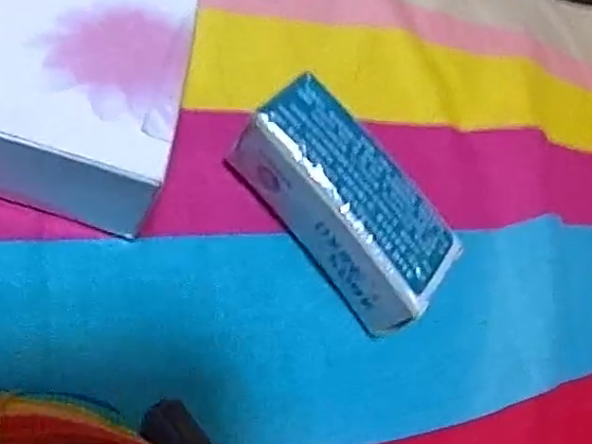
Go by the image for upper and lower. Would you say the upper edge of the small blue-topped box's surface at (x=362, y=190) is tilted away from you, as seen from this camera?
Yes
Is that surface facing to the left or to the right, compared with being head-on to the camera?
Right
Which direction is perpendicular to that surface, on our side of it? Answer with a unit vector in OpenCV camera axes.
(0.44, -0.36, -0.82)
